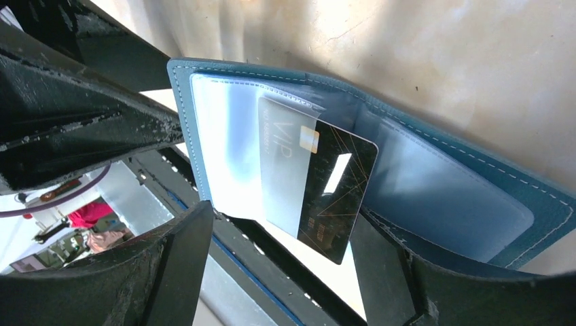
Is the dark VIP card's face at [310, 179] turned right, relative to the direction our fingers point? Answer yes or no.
No.
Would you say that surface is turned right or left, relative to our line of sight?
Left.
